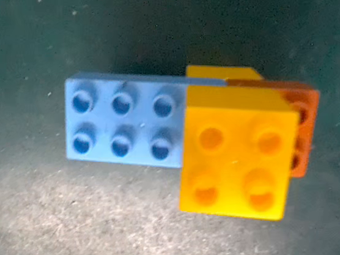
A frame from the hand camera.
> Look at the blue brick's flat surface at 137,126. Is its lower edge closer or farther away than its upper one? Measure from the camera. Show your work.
Normal (right, down, forward): (-0.01, 0.24, -0.97)
Result: farther away
